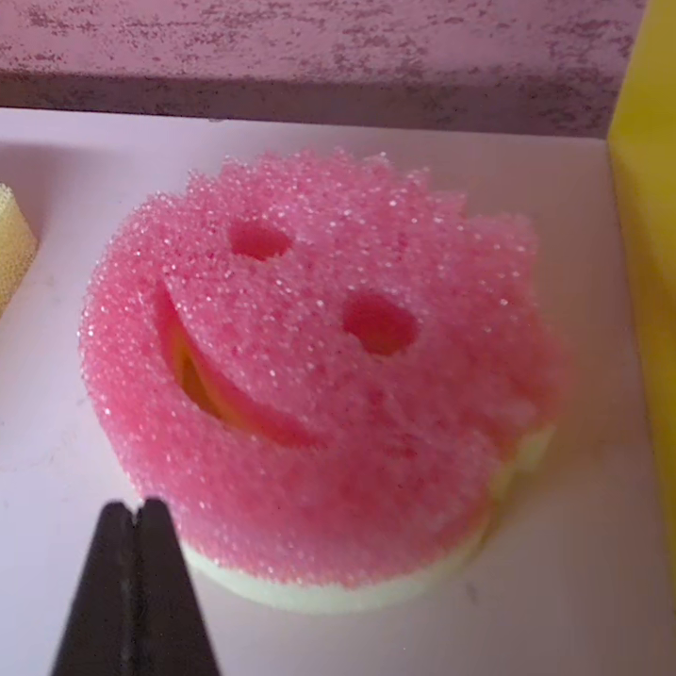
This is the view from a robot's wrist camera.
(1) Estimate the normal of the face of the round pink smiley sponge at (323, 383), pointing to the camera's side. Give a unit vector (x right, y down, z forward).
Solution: [0.08, -0.53, -0.84]
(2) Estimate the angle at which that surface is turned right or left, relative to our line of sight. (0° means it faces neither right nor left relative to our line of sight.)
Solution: Right by 4 deg.
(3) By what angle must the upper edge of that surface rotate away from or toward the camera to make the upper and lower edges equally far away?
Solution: Turn it toward the camera by 29 deg.
